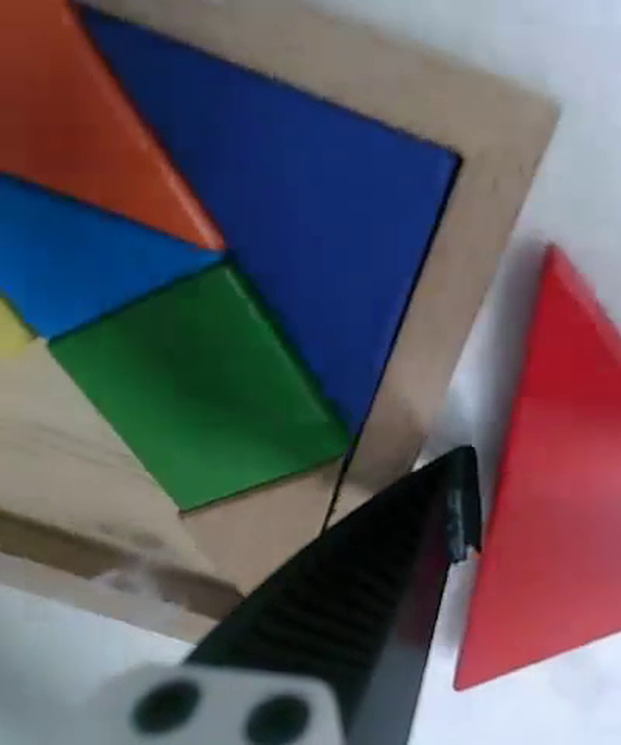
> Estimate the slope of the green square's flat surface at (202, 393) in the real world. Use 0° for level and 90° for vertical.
2 degrees.
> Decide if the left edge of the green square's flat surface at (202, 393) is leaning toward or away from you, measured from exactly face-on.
Away from me.
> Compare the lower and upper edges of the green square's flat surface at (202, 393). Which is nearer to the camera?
The upper edge.
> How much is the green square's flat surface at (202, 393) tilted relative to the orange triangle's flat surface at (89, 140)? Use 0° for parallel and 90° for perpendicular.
3 degrees.
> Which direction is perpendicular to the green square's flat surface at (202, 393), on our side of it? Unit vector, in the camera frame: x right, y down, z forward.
[-0.32, 0.48, -0.82]
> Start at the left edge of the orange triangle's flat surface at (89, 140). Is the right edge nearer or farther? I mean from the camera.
Nearer.
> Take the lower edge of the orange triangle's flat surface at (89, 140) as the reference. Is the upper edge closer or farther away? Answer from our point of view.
Closer.
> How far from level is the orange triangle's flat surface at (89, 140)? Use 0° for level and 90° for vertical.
3 degrees.
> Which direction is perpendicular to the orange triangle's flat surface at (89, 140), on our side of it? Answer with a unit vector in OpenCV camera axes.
[-0.29, 0.44, -0.85]
